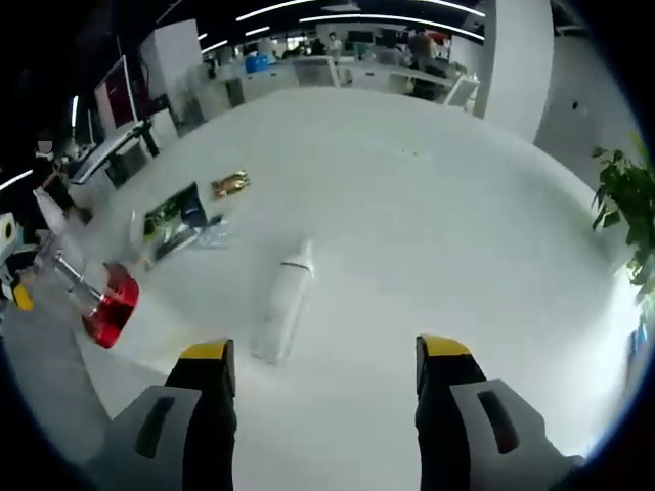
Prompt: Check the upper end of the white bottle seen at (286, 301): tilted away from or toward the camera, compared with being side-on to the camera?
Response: away

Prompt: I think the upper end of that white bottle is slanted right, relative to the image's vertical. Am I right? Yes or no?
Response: yes

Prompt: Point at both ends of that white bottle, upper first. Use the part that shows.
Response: (307, 239) and (267, 362)

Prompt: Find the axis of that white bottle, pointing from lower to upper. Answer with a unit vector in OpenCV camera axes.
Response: x=0.21, y=-0.77, z=0.60

